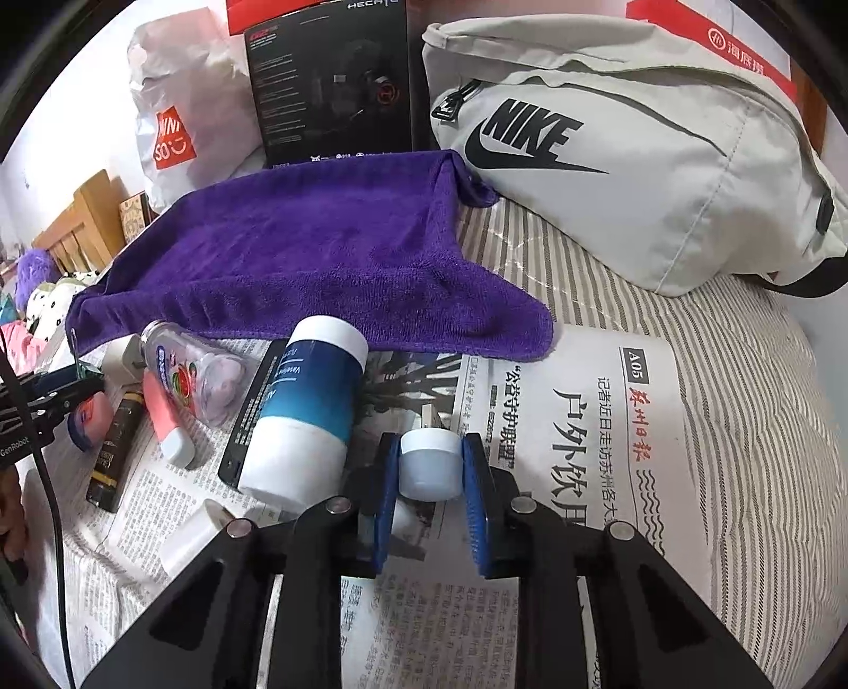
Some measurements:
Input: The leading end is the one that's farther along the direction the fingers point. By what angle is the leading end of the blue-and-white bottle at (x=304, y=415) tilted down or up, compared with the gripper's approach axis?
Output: Up by 44 degrees.
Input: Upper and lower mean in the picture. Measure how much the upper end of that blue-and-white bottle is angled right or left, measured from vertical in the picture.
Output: Right by 16 degrees.
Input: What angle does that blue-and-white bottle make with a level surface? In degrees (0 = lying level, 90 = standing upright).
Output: 5 degrees.
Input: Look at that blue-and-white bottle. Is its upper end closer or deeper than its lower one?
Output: Deeper.
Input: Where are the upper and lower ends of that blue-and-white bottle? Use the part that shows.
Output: (x=336, y=317) and (x=279, y=513)
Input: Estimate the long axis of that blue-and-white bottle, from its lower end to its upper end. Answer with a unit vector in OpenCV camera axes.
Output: x=0.14, y=-0.82, z=0.55
